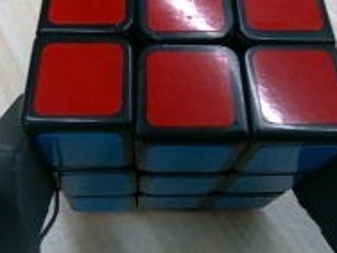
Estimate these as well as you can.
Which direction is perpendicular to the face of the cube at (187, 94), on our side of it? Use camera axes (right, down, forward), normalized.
x=0.08, y=-0.42, z=-0.91
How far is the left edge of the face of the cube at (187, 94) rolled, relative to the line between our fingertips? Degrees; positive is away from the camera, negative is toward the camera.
0
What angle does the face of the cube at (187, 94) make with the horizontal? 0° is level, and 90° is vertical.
2°
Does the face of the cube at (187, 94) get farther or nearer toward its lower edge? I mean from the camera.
nearer
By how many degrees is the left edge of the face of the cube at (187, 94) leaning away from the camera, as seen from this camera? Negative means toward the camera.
-8
